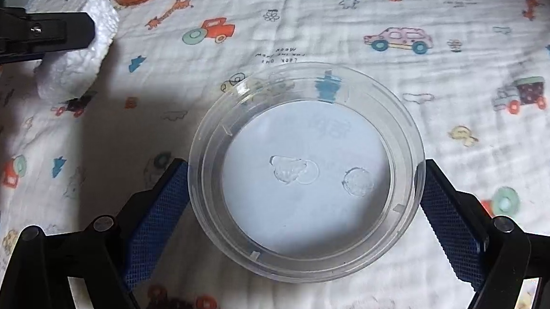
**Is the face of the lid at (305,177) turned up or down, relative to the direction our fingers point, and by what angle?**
43 deg up

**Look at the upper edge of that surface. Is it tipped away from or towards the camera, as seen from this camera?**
Away

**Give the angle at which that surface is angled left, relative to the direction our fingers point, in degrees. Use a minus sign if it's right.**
3

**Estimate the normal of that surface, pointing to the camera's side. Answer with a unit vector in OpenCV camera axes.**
[-0.13, -0.24, -0.96]

